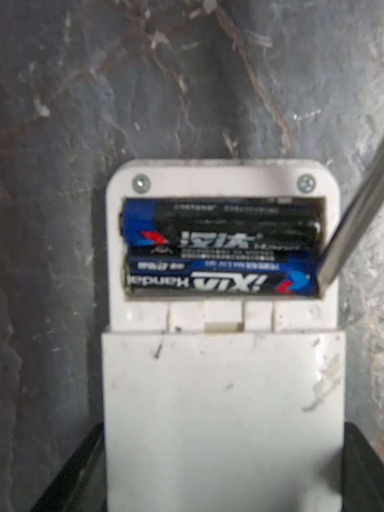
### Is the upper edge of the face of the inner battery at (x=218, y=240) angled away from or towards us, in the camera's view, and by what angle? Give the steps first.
Normal (right, down, forward): (-0.07, 0.18, -0.98)
Result: 8° towards

